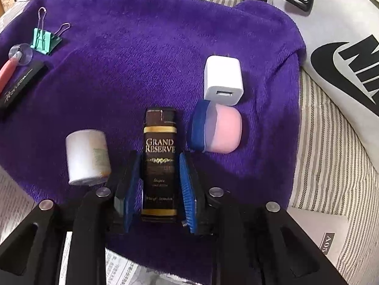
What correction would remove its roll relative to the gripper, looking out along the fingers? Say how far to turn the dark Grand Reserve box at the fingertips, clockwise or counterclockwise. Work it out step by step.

Ends: upper column 162, row 107; lower column 158, row 221
Axis, lower to upper (right, down, forward): [-0.02, -0.97, 0.25]
Fingers: [-0.15, -0.42, 0.89]
Result: Turn it CCW by 3°.

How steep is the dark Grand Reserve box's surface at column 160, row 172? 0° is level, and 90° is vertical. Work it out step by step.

Normal (right, down, forward): [0.09, -0.25, -0.96]
Up: [0.09, -0.27, -0.96]
Result: 1°.

